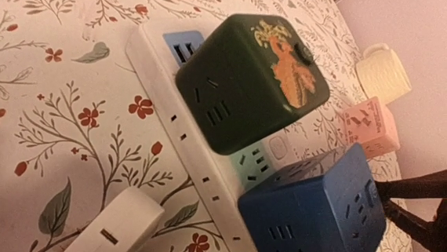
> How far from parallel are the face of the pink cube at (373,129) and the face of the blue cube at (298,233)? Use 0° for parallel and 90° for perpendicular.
35°
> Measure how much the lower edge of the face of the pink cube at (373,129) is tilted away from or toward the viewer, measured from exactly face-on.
21° toward
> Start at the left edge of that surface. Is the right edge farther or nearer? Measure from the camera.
Nearer
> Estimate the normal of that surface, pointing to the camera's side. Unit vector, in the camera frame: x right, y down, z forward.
[-0.80, -0.31, -0.51]
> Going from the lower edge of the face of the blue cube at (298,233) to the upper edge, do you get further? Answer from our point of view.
No
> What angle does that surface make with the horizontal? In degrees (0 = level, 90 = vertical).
89°
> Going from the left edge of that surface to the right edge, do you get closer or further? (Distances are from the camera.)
Closer
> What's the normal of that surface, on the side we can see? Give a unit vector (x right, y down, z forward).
[-0.68, 0.26, -0.69]
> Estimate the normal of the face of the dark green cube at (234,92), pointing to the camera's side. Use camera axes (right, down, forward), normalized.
[-0.64, 0.32, -0.70]
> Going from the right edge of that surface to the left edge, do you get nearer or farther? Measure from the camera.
Farther
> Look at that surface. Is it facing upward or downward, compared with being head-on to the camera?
Down
